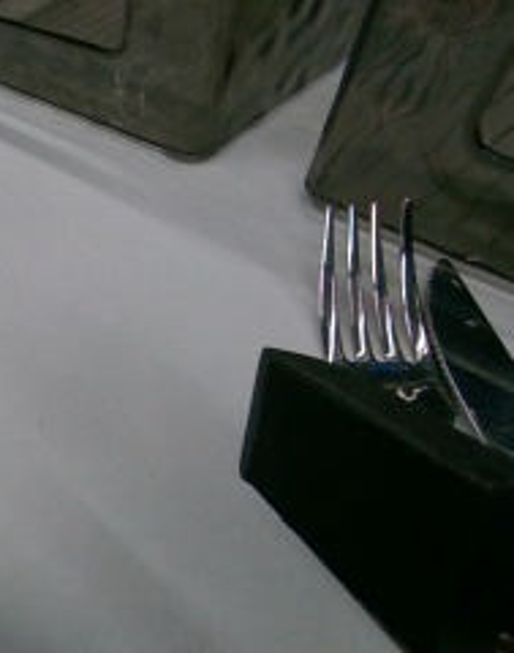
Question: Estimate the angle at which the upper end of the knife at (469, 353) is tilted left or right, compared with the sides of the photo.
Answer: left by 21°

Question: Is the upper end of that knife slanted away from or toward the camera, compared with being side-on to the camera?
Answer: away

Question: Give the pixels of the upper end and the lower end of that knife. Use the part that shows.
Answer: (435, 261) and (508, 453)

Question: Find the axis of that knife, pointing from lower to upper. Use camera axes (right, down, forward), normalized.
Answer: [-0.05, -0.74, 0.67]

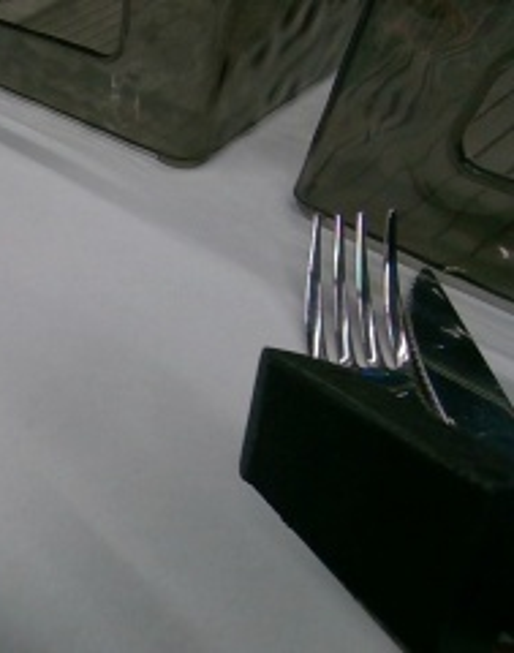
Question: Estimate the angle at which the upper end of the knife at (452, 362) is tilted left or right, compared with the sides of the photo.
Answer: left by 27°

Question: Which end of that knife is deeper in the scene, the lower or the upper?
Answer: upper

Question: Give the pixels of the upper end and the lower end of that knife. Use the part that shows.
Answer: (409, 275) and (501, 457)

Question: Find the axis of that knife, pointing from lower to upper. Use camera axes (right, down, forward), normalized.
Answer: [-0.16, -0.75, 0.64]

